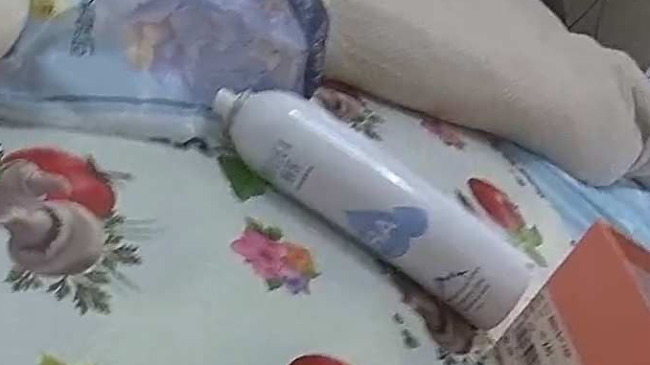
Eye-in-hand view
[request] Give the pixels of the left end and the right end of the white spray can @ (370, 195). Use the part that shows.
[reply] (215, 96) and (516, 305)
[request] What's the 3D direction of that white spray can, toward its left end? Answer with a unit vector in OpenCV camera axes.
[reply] x=-0.84, y=-0.55, z=0.02
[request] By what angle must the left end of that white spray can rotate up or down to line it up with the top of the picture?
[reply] Turn it 35 degrees down.
